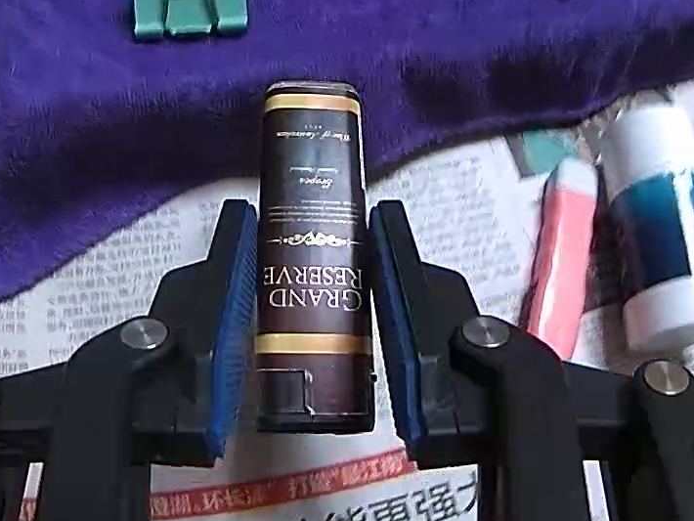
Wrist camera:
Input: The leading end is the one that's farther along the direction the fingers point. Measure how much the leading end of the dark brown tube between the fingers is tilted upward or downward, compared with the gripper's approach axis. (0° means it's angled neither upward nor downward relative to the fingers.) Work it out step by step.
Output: Ends: upper <313, 82>; lower <314, 432>
Axis, lower to upper (right, down, forward): x=-0.02, y=-0.97, z=0.23
Fingers: x=-0.07, y=-0.55, z=0.83
Result: upward by 43°
